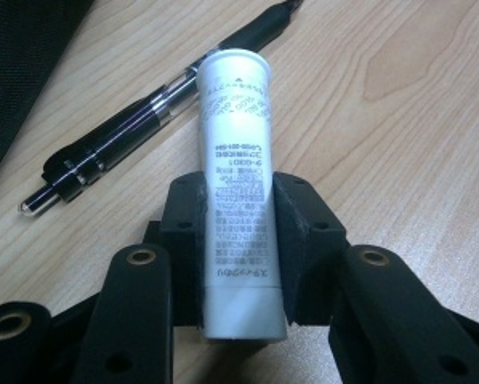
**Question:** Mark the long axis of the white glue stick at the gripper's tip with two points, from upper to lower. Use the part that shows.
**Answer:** (x=234, y=49) and (x=248, y=339)

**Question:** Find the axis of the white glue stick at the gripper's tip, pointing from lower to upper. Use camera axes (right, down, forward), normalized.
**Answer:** [-0.04, -0.94, 0.33]

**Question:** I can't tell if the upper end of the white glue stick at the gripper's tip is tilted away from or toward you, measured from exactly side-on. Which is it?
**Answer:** away

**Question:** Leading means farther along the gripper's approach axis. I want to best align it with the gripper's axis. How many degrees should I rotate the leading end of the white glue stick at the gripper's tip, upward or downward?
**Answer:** turn it down by 53°

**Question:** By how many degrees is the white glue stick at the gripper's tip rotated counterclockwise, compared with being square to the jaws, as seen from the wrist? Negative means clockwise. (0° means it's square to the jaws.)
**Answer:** 1

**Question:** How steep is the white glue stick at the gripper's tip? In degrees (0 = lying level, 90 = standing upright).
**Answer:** 9°

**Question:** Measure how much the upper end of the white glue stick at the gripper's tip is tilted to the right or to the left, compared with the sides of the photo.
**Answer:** left by 3°

